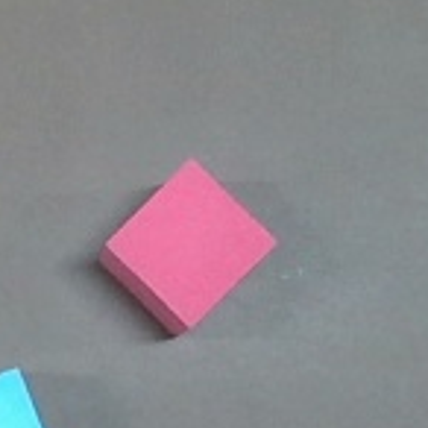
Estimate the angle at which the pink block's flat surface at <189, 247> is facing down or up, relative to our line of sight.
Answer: 6 deg up
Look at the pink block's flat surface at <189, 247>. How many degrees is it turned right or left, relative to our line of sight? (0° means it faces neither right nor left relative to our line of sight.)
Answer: 6 deg right
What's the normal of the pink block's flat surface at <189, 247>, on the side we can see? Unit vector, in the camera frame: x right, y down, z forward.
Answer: (0.12, -0.13, -0.98)
